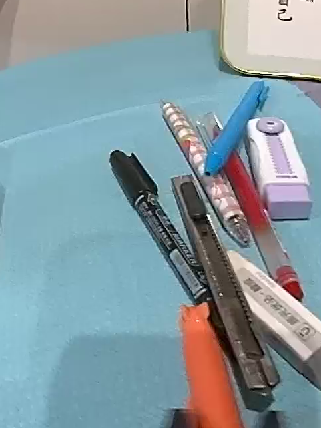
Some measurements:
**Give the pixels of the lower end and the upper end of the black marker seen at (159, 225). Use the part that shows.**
(203, 301) and (116, 149)

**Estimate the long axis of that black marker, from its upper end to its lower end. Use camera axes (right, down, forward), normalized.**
(0.35, 0.60, -0.72)

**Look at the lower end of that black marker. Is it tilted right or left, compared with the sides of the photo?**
Right

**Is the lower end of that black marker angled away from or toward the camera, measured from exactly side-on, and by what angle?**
48° toward the camera

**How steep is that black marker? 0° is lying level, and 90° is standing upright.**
1°

